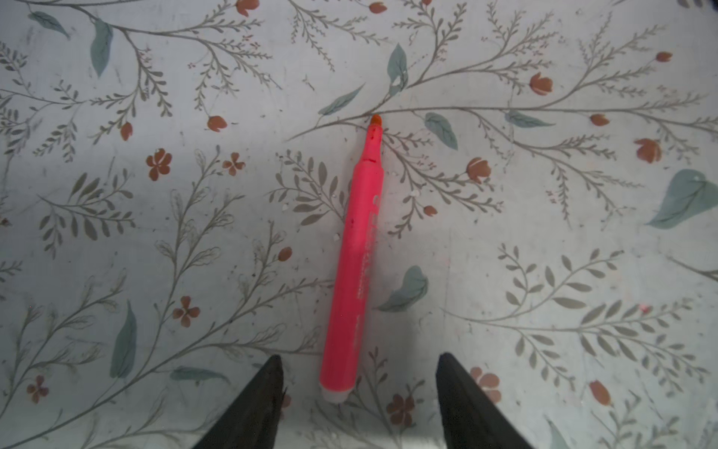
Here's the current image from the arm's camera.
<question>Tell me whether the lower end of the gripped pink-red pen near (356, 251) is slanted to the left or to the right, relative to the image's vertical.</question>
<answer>left</answer>
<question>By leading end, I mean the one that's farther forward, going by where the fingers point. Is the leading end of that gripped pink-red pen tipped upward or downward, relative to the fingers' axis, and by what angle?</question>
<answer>55 degrees up</answer>
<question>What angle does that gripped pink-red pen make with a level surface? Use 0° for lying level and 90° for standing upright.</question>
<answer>0 degrees</answer>
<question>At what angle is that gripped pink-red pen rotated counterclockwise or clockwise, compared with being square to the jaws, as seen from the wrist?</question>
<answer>12 degrees CW</answer>
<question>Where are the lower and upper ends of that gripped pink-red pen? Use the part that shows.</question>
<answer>(333, 402) and (377, 115)</answer>
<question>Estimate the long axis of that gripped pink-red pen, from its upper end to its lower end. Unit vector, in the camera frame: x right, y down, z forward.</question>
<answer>[-0.16, 0.98, -0.15]</answer>
